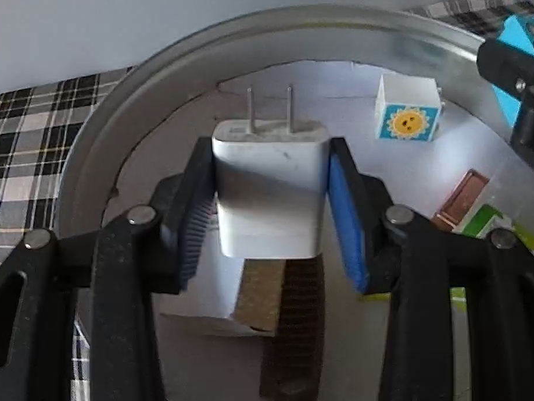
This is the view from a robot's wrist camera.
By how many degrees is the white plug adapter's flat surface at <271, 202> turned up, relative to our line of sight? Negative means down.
-37
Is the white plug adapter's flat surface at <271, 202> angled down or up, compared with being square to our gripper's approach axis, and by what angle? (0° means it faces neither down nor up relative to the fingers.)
Up by 1°
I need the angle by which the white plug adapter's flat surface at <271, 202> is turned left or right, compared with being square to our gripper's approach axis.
Left by 2°
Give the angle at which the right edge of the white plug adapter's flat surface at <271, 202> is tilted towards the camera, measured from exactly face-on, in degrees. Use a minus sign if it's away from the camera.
1
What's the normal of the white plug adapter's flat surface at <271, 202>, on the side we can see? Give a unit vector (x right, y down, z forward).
[-0.03, 0.60, -0.80]
